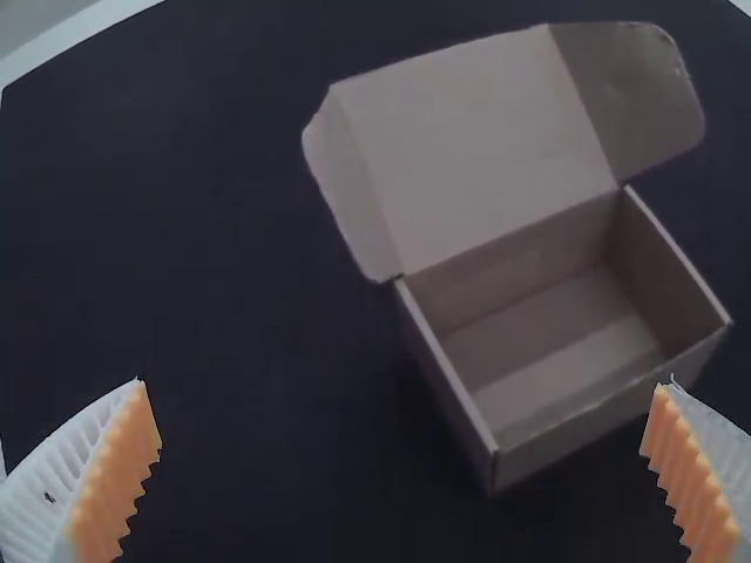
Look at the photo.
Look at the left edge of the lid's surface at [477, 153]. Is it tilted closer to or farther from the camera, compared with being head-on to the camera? Closer
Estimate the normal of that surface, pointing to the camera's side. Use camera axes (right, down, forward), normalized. x=0.14, y=0.03, z=-0.99
